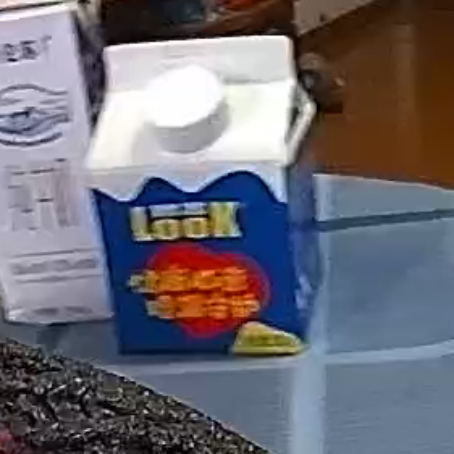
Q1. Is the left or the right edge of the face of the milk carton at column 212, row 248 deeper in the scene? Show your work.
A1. Normal (right, down, forward): x=-0.19, y=0.37, z=-0.91
Result: left

